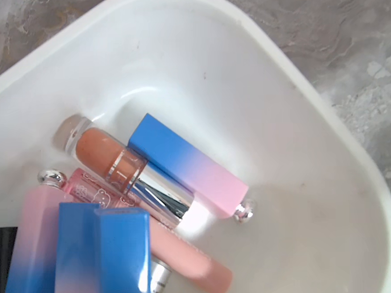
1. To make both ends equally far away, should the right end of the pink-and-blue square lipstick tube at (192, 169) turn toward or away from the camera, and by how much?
Turn it 8° toward the camera.
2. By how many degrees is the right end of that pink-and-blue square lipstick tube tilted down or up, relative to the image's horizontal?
38° down.
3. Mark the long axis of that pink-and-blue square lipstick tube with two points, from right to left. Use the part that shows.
(251, 215) and (137, 127)
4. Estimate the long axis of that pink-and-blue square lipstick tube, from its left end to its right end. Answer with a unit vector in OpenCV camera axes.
[0.80, 0.59, 0.09]
